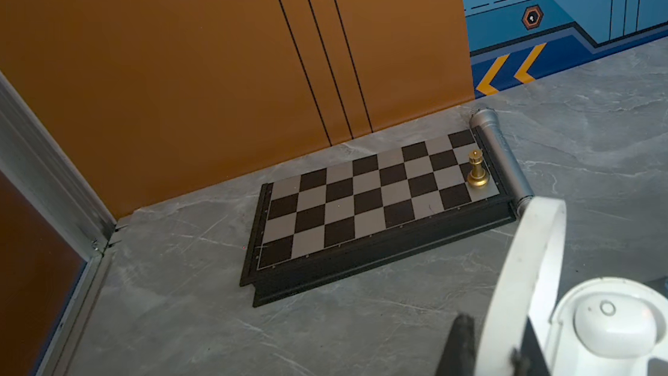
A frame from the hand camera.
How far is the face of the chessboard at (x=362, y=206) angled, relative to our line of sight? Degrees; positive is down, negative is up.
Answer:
-46
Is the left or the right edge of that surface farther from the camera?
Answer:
The left edge
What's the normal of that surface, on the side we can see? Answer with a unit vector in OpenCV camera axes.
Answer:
[-0.30, -0.73, -0.62]
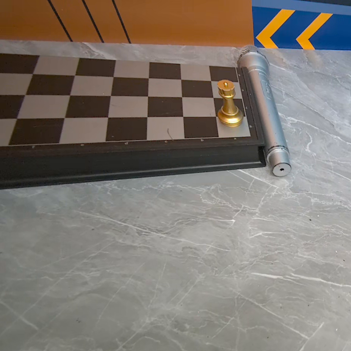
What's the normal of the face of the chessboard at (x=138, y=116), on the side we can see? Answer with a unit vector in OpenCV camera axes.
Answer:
[-0.23, -0.65, -0.73]
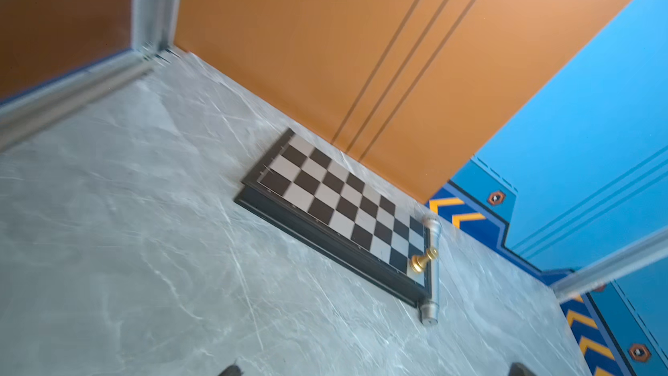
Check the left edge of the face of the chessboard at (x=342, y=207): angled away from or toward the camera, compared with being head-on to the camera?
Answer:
Toward the camera
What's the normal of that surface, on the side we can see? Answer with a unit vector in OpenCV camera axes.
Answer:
[0.48, -0.64, -0.60]
